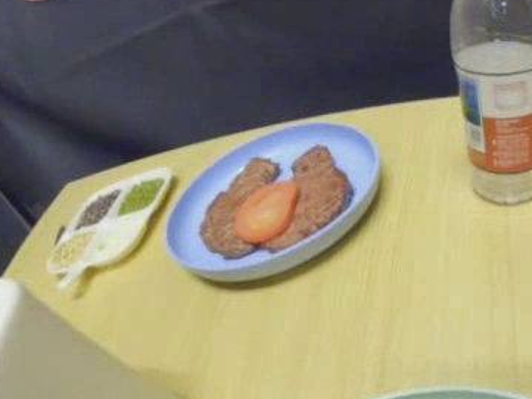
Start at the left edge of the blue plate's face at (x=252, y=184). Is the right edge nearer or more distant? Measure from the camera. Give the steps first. Normal (right, down, forward): (-0.40, -0.72, -0.57)
Result: nearer
